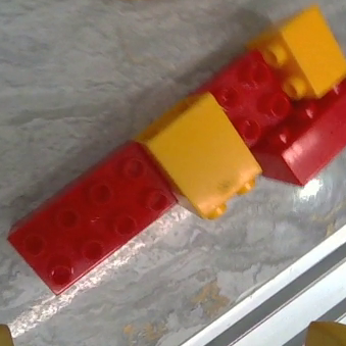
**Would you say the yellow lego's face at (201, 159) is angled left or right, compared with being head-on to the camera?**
Right

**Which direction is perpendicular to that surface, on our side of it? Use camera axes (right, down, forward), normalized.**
[0.29, 0.12, -0.95]

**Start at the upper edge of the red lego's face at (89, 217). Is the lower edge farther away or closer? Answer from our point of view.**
Farther away

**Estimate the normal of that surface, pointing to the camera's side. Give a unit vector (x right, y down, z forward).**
[0.28, 0.07, -0.96]

